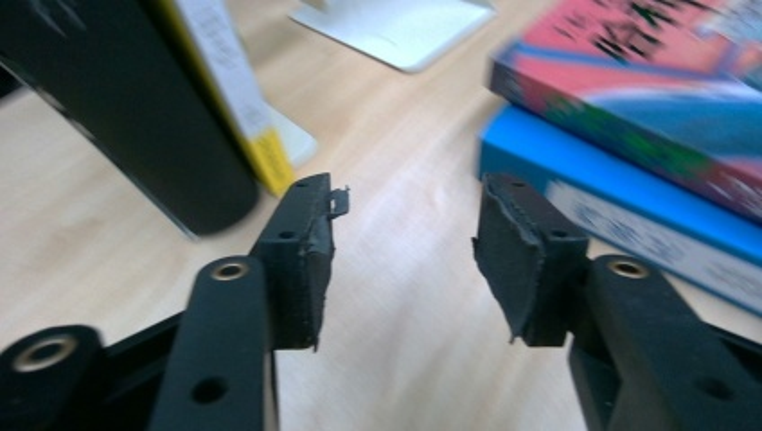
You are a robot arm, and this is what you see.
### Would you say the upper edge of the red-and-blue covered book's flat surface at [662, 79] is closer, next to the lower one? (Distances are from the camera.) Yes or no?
no

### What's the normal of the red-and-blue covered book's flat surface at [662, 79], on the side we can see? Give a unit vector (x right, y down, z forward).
[-0.15, -0.54, -0.83]

